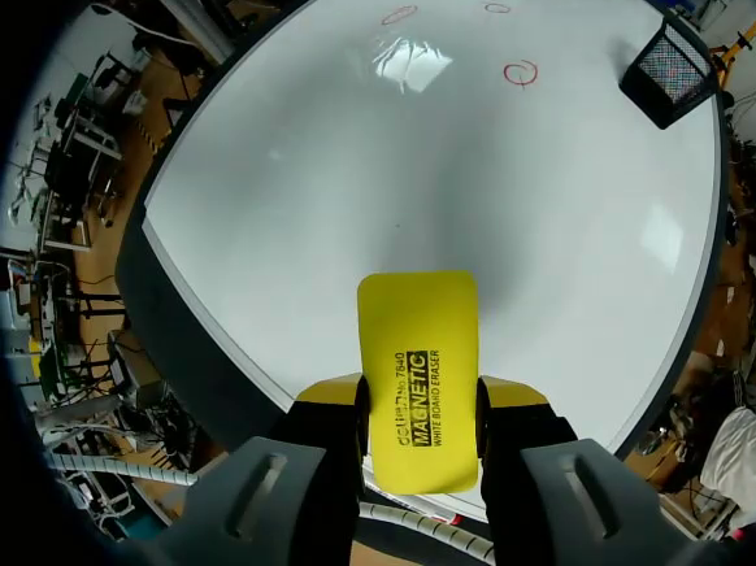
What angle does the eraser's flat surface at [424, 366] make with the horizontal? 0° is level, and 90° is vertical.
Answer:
8°.
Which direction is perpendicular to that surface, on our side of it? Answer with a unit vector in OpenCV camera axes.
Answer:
(-0.15, -0.13, -0.98)
